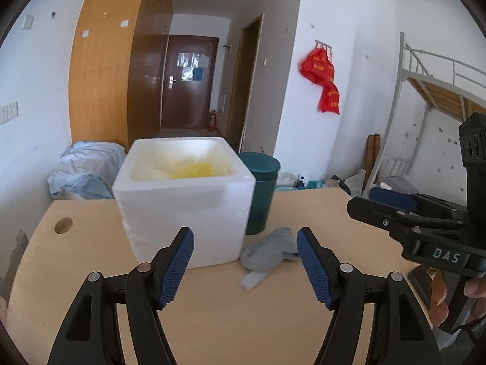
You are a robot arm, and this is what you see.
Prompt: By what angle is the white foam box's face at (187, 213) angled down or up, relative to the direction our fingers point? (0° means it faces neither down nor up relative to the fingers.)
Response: Down by 16°.

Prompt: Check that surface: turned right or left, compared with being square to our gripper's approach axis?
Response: Right.

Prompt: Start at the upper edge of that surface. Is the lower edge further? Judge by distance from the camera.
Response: Yes.

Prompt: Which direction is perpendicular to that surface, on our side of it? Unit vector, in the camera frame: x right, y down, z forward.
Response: [0.34, 0.50, -0.80]

